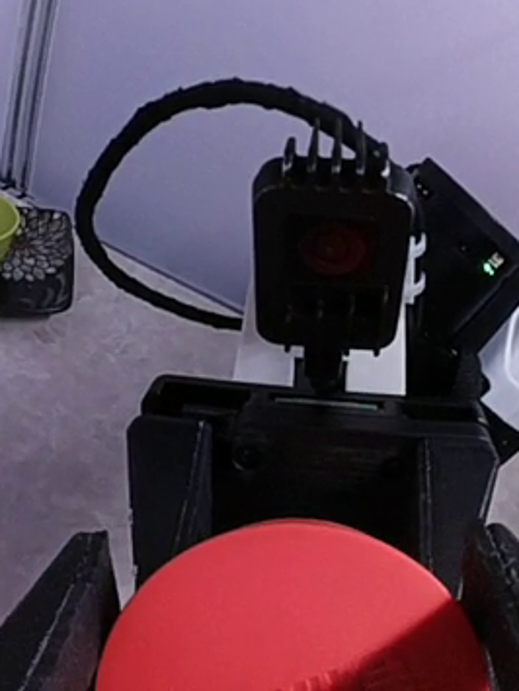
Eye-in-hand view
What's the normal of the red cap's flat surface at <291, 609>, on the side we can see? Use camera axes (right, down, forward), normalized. [-0.04, -0.38, -0.92]
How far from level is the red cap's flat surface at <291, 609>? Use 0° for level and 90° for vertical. 35 deg
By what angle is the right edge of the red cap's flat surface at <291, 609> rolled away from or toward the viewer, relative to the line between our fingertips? 0 deg
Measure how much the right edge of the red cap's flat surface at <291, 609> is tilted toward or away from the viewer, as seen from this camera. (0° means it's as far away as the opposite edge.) 0 deg
